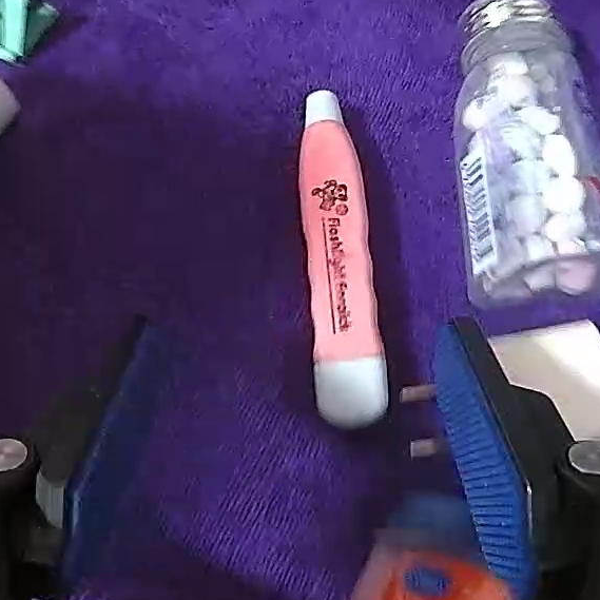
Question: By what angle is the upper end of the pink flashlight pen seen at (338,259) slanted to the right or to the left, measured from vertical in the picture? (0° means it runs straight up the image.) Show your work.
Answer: Ends: upper (315,91); lower (360,427)
Result: 8° left

